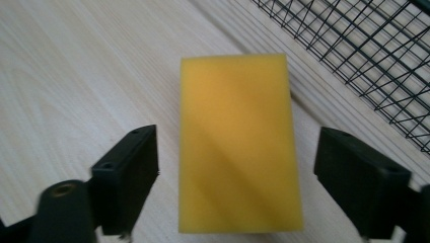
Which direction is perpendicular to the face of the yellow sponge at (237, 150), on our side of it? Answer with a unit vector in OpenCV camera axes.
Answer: [-0.07, -0.19, -0.98]
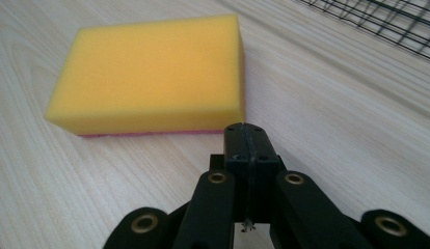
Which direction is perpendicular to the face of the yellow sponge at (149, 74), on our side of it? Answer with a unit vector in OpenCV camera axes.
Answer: [-0.15, -0.41, -0.90]
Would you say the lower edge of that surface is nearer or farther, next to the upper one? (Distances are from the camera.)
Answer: Nearer
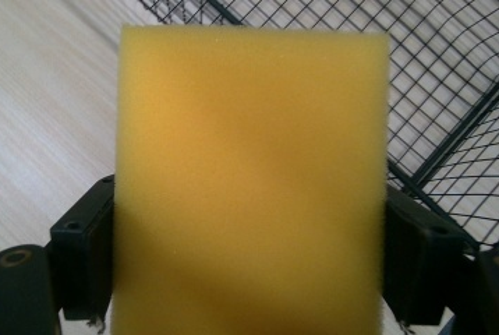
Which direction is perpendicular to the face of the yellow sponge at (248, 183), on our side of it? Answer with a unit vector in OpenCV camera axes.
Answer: [0.13, 0.04, -0.99]
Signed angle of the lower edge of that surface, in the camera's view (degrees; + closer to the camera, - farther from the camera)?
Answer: -5
